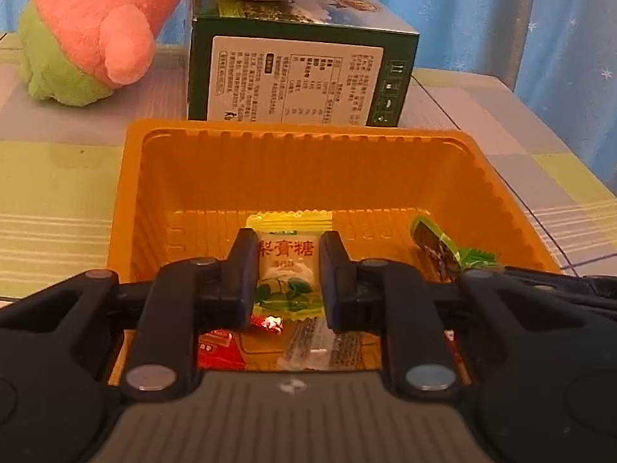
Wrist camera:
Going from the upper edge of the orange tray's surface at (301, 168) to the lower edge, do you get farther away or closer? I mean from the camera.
farther away

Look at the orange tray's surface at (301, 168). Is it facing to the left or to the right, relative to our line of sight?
right

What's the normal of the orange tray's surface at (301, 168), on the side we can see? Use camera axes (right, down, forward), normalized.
(0.22, 0.56, -0.80)

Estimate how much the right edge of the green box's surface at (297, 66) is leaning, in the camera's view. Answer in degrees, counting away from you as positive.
13

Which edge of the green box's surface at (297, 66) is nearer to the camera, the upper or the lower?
upper

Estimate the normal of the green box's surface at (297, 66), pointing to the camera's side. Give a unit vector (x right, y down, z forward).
(0.23, 0.65, -0.72)

